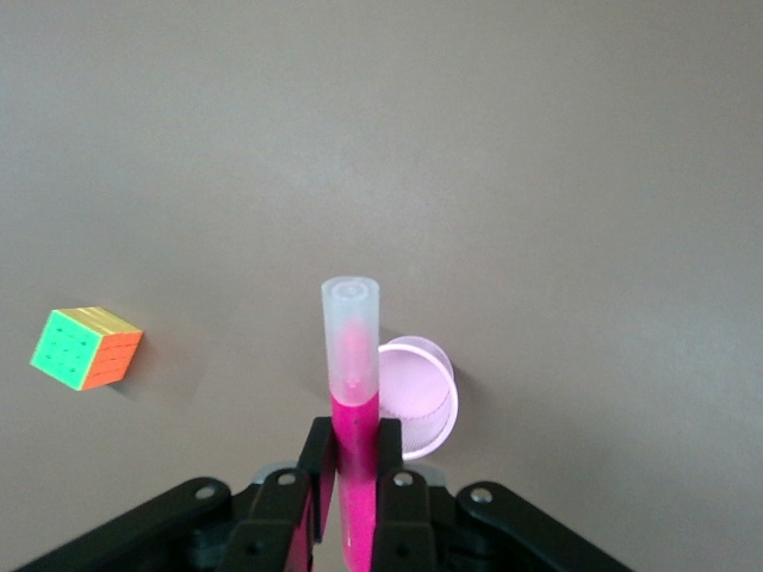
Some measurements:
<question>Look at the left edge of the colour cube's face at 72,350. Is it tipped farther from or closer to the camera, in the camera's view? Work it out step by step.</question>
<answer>Normal (right, down, forward): (-0.13, 0.00, -0.99)
Result: Farther</answer>
